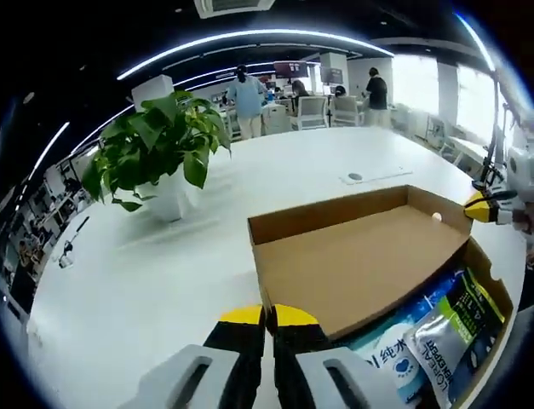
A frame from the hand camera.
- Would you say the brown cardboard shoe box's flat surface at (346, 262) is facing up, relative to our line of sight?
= Yes
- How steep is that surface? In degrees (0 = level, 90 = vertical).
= 11 degrees
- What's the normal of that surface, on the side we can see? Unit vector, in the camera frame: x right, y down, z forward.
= x=-0.16, y=-0.90, z=-0.42
